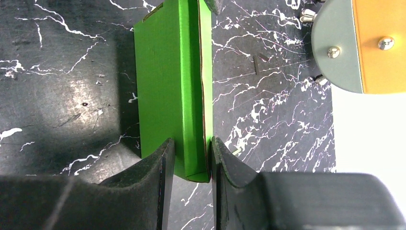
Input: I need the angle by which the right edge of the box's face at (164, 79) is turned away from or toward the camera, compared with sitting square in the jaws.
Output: 51° toward.
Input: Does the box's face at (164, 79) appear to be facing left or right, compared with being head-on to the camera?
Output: Left.
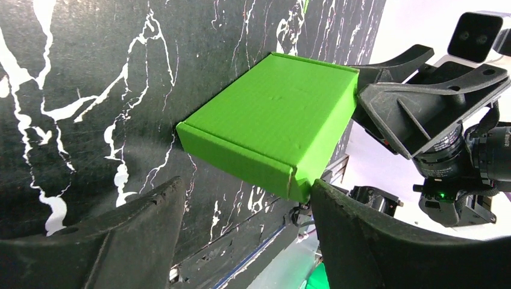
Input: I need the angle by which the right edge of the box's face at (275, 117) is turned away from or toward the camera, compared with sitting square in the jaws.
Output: 4° toward.
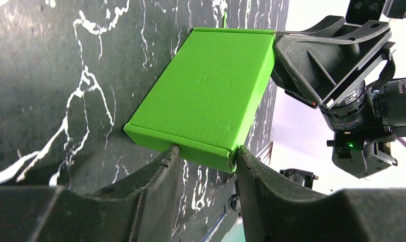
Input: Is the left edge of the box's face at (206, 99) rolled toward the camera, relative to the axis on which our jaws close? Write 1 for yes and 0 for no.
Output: 0
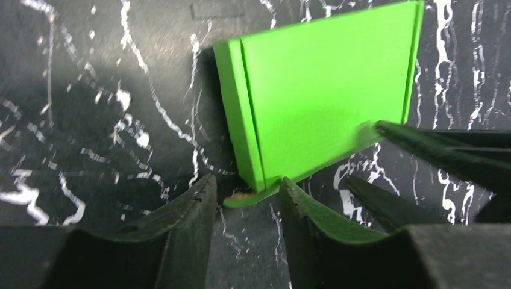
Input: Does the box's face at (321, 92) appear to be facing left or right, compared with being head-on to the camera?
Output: Right.
